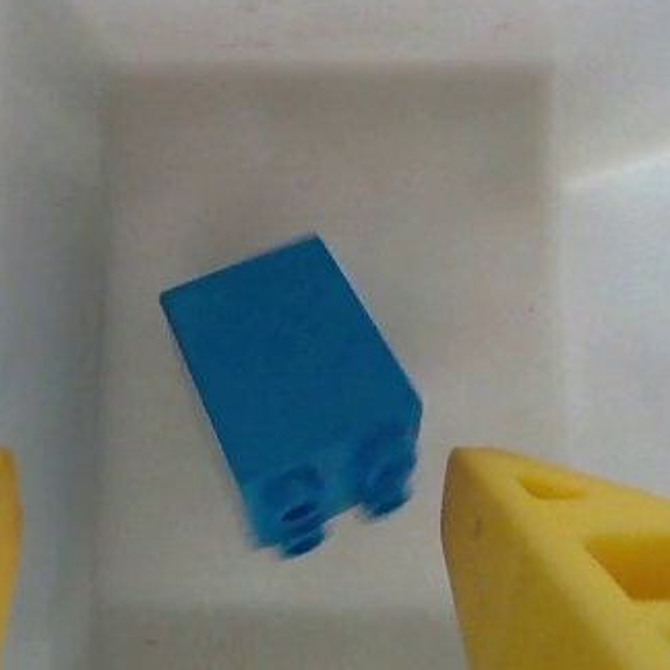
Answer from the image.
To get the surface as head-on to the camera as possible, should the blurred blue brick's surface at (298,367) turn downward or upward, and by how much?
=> turn it 12° down
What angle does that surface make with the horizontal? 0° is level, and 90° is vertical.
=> 17°
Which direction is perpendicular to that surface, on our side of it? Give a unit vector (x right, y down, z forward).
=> [0.07, -0.25, -0.97]
